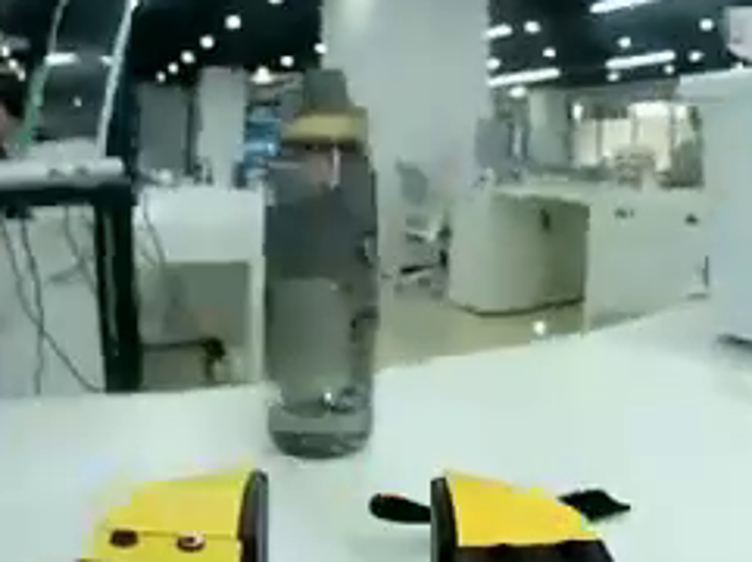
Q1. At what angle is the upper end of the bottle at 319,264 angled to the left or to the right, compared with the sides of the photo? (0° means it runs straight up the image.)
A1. 0 degrees.

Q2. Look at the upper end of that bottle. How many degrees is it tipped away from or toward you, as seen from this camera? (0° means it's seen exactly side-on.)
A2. 7 degrees toward me.

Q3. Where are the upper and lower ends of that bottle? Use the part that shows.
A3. 319,70 and 322,457

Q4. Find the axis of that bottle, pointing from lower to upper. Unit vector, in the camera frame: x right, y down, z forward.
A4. (0.00, -0.99, -0.13)

